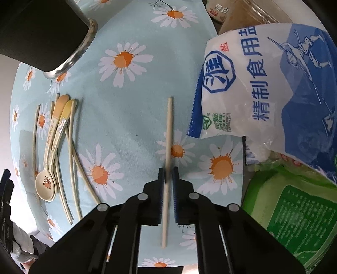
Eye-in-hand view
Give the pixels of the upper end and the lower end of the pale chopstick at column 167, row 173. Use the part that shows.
column 170, row 97 and column 163, row 248
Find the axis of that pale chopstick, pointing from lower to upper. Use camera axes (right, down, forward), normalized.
(0.04, -1.00, -0.06)
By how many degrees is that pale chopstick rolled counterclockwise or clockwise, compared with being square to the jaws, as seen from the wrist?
Clockwise by 2 degrees
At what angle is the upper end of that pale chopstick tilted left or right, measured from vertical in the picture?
Right by 3 degrees
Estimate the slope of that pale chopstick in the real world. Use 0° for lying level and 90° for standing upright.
0 degrees
